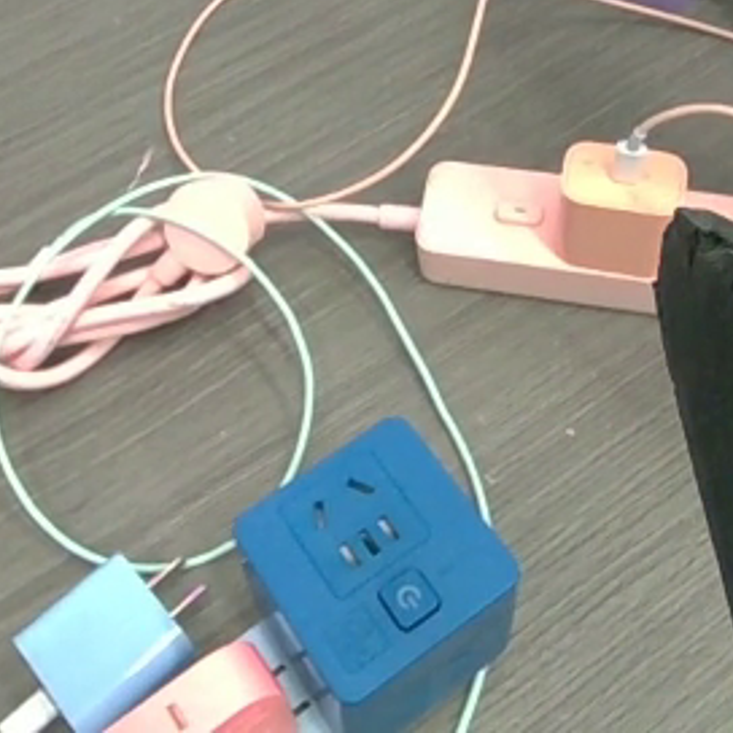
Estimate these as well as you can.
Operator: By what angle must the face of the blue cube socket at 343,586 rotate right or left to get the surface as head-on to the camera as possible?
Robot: turn it 3° right
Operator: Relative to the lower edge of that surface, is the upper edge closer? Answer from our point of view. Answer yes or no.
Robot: no
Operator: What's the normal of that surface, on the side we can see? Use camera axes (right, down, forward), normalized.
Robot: x=-0.04, y=-0.48, z=-0.88
